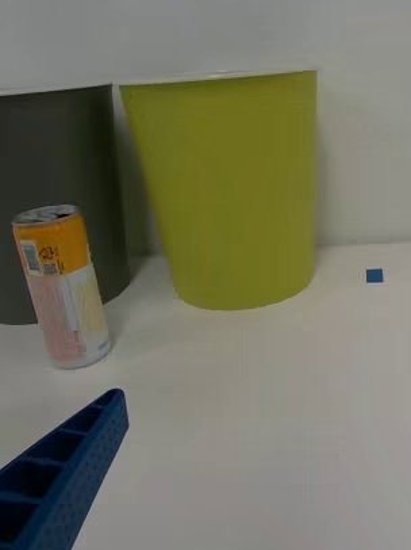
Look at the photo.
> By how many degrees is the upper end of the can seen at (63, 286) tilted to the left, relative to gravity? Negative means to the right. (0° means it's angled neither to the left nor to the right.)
-1
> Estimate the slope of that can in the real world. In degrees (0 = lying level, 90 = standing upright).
89 deg.
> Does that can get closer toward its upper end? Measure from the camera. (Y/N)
Y
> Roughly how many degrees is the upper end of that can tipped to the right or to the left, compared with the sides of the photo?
Left by 13 deg.
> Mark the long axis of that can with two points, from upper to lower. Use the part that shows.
(44, 206) and (82, 366)
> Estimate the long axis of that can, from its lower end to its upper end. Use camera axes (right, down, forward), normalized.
x=-0.13, y=-0.92, z=-0.36
